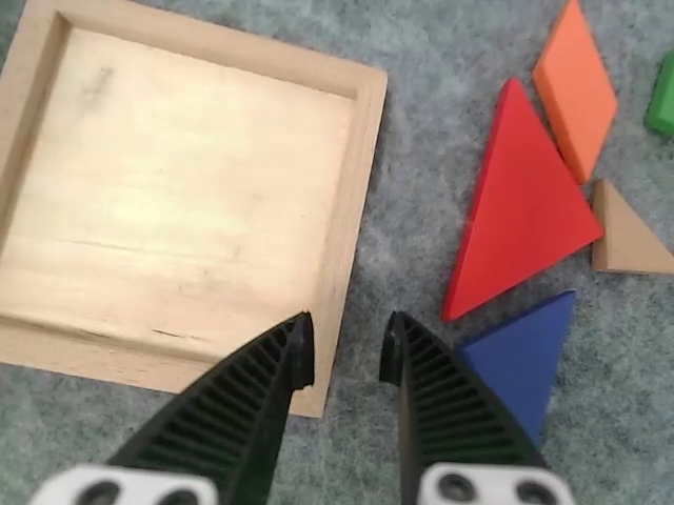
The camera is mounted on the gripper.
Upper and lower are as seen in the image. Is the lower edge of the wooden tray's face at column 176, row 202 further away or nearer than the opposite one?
Nearer
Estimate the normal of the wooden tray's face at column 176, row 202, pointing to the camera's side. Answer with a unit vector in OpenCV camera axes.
(0.14, -0.14, -0.98)
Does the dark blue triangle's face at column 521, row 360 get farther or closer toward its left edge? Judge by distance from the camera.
Closer
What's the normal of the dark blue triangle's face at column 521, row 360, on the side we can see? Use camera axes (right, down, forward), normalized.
(0.13, -0.14, -0.98)
